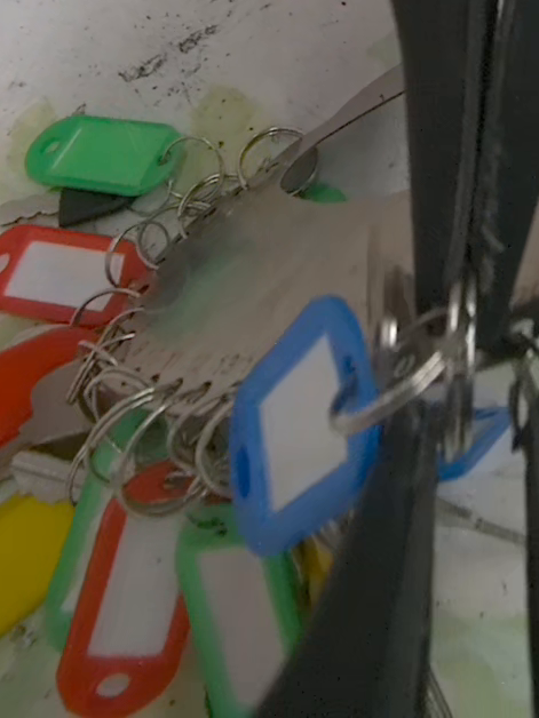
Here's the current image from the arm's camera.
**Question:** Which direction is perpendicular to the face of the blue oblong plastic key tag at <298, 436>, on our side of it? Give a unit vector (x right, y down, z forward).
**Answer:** x=-0.78, y=-0.20, z=-0.59

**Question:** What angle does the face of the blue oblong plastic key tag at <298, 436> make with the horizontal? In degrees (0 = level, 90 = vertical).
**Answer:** 35°

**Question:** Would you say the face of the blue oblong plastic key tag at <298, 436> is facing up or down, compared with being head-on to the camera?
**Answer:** up

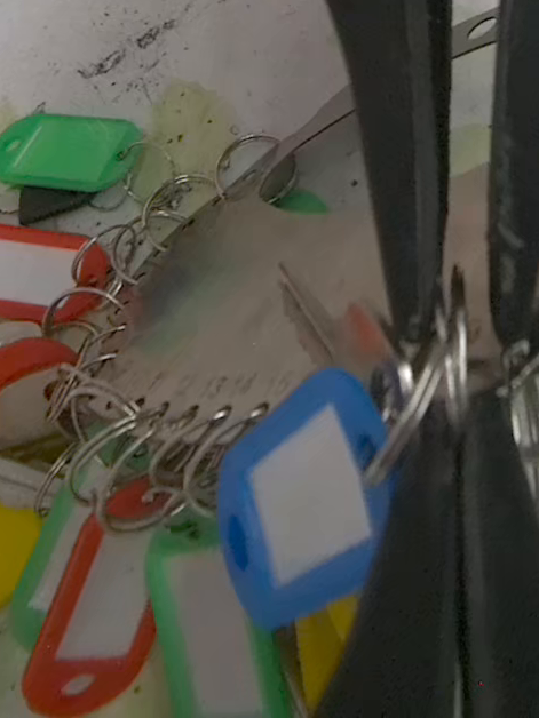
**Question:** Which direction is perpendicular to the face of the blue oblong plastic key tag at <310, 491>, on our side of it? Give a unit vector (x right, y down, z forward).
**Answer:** x=-0.65, y=0.16, z=-0.75

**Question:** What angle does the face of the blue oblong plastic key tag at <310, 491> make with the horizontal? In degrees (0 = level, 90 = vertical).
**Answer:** 33°

